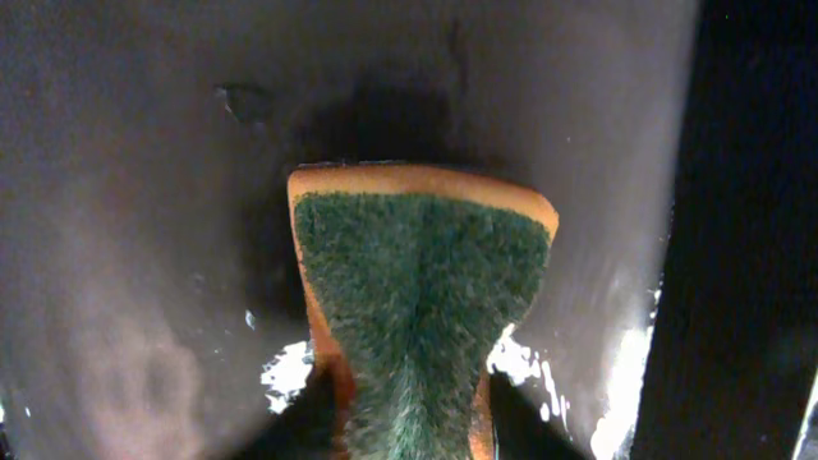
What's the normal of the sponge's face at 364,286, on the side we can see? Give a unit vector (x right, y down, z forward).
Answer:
x=0.10, y=0.09, z=-0.99
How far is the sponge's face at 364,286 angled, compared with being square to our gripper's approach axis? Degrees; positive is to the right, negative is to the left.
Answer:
6
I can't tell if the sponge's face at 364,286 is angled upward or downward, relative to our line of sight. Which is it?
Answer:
Downward
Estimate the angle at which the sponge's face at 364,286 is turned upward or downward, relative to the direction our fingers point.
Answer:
21 deg upward
